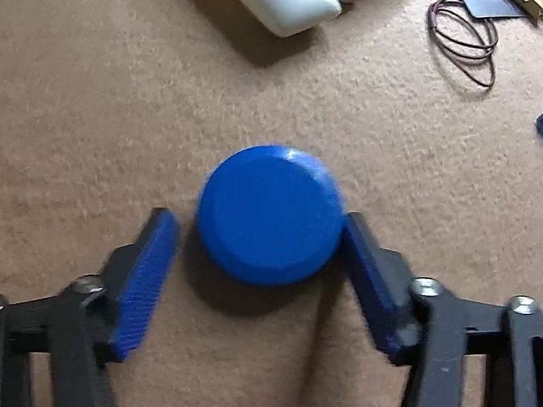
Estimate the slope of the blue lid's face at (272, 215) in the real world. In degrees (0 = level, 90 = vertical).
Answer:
4°
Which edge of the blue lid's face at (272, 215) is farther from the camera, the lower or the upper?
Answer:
Upper
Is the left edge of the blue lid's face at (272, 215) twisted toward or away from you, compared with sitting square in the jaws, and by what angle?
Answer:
Away by 1°
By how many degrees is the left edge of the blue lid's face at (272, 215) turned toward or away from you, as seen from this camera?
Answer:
Toward by 3°
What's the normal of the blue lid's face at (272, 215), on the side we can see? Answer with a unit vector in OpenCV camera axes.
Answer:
[0.04, -0.18, -0.98]
